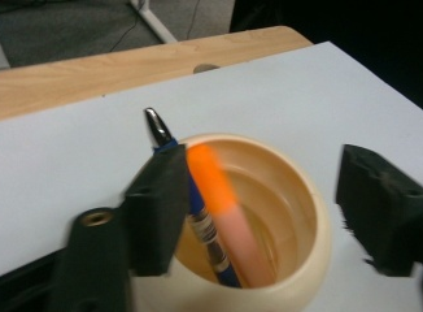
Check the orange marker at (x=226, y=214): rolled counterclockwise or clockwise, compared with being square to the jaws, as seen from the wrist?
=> CCW
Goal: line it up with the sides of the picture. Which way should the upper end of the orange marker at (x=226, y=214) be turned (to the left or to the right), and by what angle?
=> Turn it 25° right
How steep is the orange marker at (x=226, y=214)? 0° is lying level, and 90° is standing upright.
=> 26°
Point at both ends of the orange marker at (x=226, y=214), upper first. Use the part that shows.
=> (x=194, y=146) and (x=261, y=288)
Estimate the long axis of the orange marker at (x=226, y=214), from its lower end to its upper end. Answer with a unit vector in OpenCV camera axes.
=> [-0.42, -0.90, 0.08]
